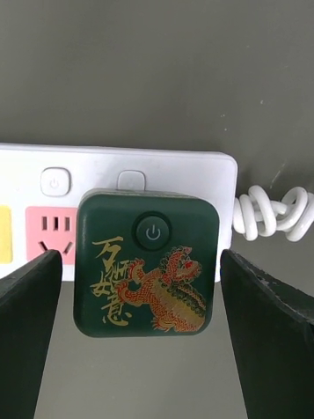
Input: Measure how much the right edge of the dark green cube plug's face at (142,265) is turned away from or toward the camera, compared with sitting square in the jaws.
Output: Away by 6°
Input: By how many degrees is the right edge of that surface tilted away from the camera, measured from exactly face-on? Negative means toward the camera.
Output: 6
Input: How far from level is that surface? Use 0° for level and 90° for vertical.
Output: 4°
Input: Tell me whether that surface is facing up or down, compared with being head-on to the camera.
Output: Down
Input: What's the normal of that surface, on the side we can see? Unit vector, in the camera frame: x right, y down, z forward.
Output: (0.13, 0.16, -0.98)
